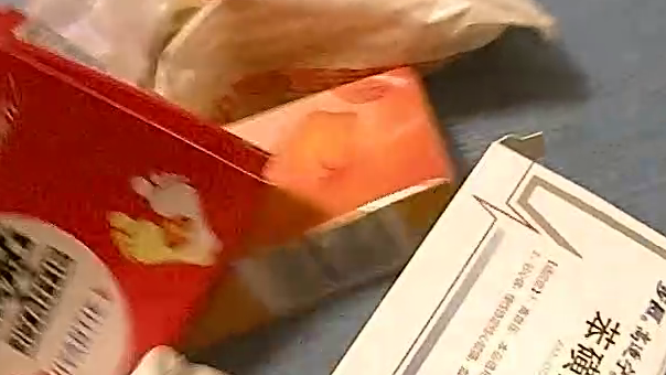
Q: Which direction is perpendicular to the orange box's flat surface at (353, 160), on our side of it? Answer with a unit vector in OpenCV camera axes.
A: x=-0.28, y=-0.54, z=-0.80
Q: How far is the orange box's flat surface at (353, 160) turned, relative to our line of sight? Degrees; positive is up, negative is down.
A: 36
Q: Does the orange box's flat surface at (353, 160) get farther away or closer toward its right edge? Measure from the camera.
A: closer
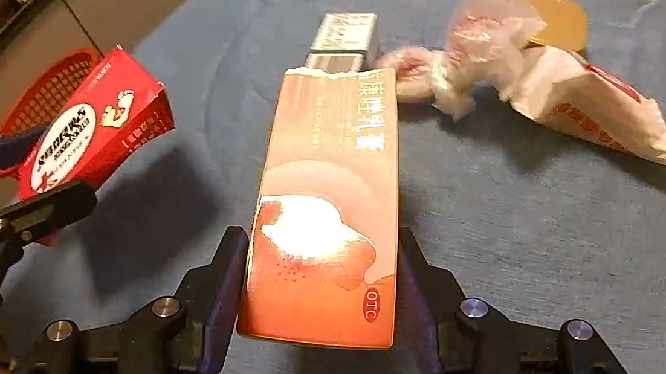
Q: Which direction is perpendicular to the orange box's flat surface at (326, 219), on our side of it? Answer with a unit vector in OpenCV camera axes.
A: x=-0.13, y=-0.39, z=-0.91
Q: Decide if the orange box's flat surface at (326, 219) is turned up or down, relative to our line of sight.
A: up
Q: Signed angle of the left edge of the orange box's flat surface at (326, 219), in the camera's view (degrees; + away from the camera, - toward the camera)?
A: 9
